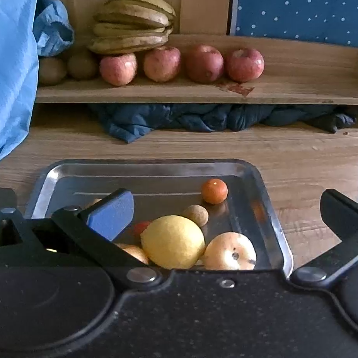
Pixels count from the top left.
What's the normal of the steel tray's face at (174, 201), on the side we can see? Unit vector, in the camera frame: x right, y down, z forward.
(0.00, -0.72, -0.70)
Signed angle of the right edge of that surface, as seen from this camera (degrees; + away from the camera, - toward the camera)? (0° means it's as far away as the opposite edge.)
-1
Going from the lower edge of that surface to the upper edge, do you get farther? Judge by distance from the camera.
yep
